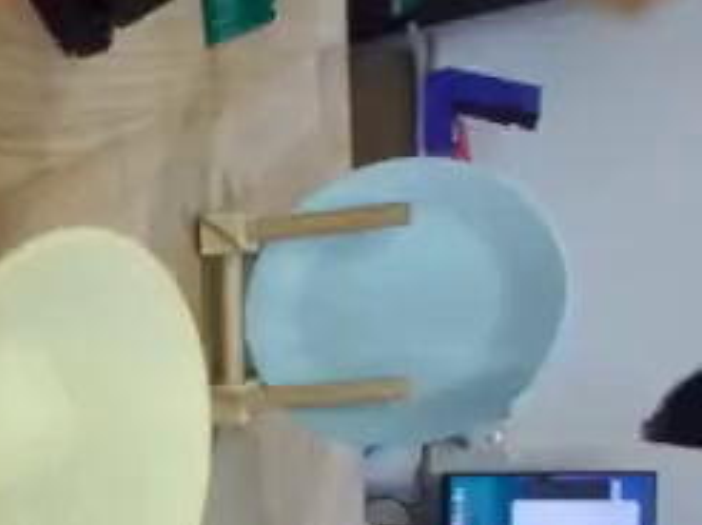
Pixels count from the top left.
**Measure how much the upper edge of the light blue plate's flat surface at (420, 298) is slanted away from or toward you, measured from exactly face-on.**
1° away

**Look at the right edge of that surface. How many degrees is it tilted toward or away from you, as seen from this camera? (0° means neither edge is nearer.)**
6° away

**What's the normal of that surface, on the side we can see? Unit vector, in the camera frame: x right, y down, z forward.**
x=0.05, y=-0.05, z=-1.00

